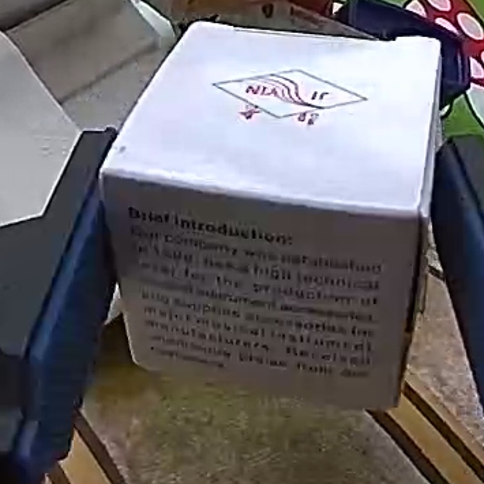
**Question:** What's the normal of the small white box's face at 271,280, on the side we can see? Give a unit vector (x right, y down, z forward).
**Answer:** (-0.21, 0.68, -0.70)

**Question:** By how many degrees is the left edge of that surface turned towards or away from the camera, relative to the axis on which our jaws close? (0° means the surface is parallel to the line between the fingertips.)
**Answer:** away from the camera by 11 deg

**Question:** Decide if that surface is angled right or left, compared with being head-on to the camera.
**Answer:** left

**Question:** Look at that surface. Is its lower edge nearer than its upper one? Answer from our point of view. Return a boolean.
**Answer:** false

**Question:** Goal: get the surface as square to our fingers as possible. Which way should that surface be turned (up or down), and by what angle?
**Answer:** turn it up by 8 deg

